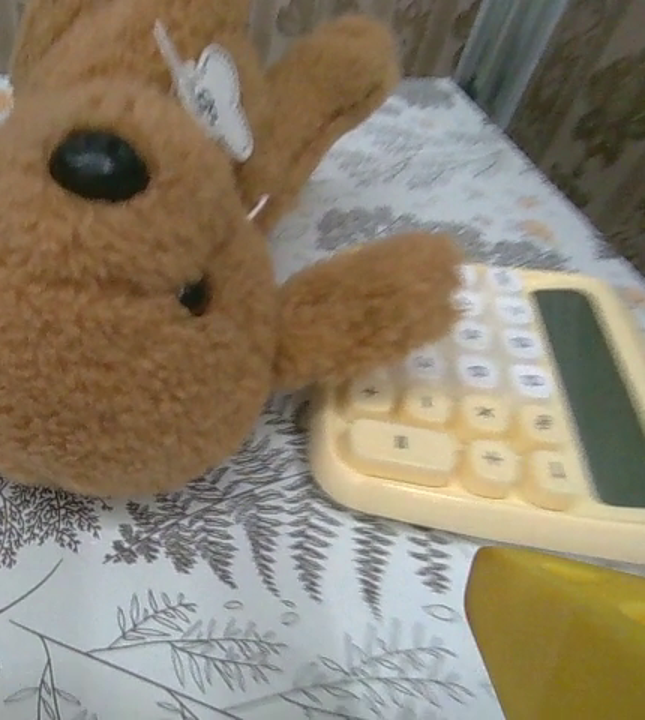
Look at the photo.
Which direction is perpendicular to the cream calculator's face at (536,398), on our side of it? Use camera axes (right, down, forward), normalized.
x=0.23, y=-0.65, z=-0.73
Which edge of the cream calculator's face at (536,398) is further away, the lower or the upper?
Upper.
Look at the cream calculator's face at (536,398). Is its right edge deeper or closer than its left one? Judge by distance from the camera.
Deeper.
